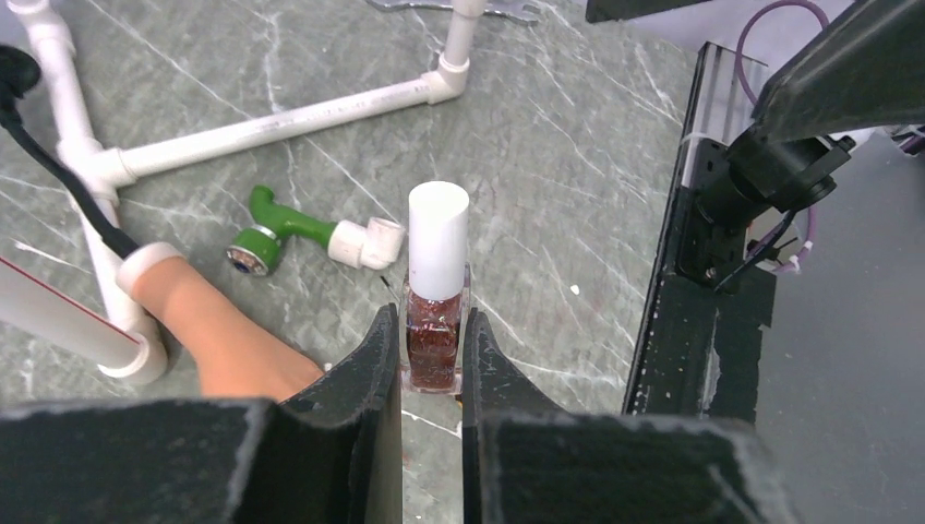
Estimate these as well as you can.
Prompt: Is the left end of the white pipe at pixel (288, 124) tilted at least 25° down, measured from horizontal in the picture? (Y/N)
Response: N

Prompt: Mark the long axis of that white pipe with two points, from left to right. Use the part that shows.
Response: (124, 166) and (430, 88)

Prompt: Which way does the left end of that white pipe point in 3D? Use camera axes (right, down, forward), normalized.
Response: x=-0.88, y=0.34, z=-0.33

